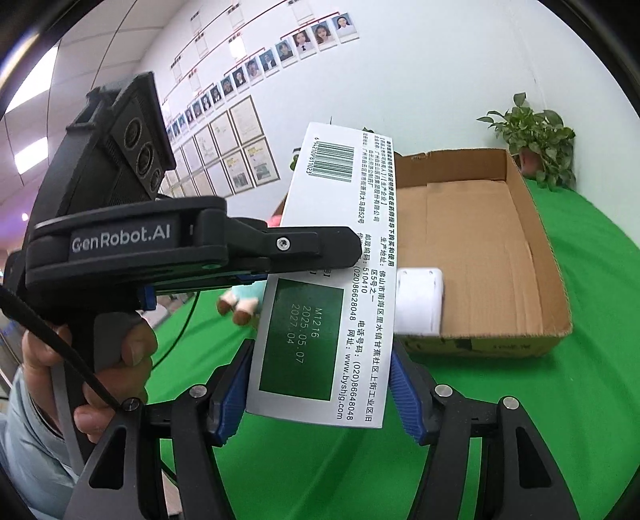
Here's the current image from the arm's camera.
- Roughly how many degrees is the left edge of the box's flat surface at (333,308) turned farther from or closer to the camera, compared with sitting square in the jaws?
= Closer by 5°
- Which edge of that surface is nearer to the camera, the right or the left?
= Left
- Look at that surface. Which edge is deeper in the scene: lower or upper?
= Upper
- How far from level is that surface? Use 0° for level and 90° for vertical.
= 46°
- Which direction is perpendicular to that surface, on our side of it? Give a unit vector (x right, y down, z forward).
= x=0.10, y=-0.38, z=-0.92
